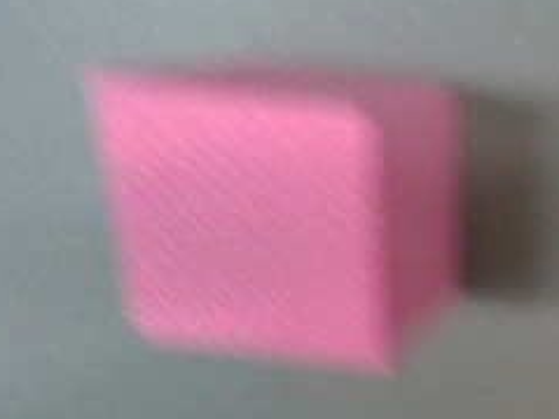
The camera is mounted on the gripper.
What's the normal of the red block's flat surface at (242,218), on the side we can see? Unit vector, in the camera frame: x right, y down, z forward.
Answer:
x=-0.45, y=0.23, z=-0.86
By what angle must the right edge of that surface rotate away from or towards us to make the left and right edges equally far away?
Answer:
turn it away from us by 29 degrees
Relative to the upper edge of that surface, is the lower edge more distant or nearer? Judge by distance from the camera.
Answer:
more distant
